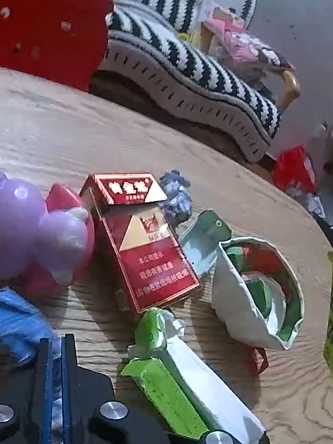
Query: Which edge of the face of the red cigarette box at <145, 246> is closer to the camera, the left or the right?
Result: left
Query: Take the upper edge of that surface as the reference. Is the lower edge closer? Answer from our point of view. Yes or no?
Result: yes
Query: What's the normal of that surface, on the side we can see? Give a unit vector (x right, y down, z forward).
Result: x=0.57, y=-0.44, z=-0.70
